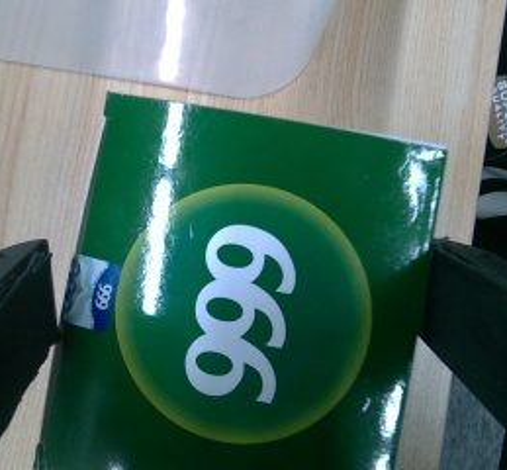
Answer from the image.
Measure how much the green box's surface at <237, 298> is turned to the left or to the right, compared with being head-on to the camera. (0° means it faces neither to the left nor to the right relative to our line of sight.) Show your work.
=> Normal (right, down, forward): [0.09, -0.03, -1.00]
Result: 3 degrees to the right.
